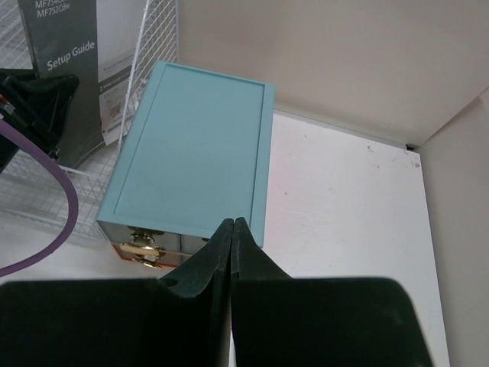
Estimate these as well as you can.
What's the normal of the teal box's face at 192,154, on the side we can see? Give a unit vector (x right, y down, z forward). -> (0.17, -0.48, -0.86)
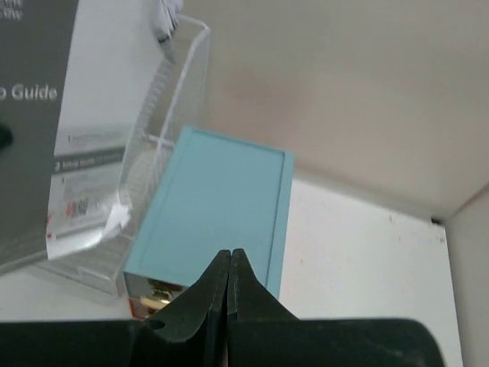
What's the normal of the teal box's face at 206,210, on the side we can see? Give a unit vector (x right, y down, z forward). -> (0.17, -0.64, -0.75)
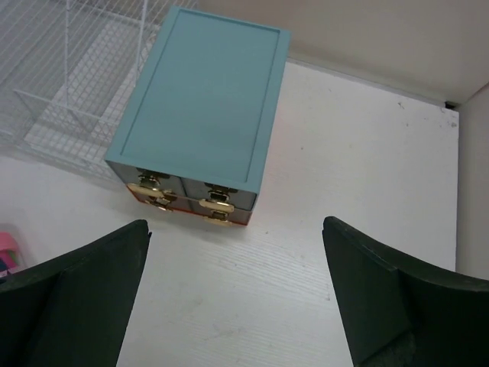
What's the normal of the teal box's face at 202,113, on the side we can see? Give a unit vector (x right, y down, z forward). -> (0.06, -0.36, -0.93)
